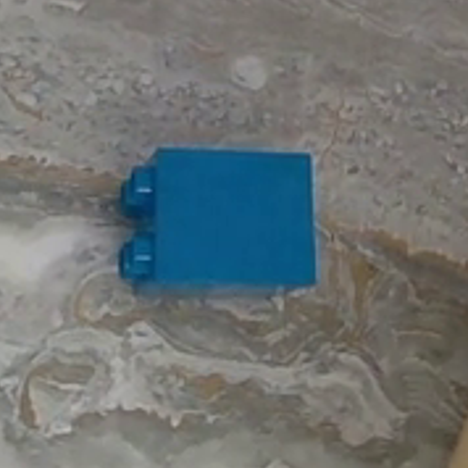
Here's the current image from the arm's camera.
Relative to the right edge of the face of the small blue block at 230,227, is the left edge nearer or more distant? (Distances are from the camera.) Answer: Nearer.
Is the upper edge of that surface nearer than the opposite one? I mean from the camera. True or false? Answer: False.
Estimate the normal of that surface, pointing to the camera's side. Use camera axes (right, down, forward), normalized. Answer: x=0.25, y=-0.14, z=-0.96
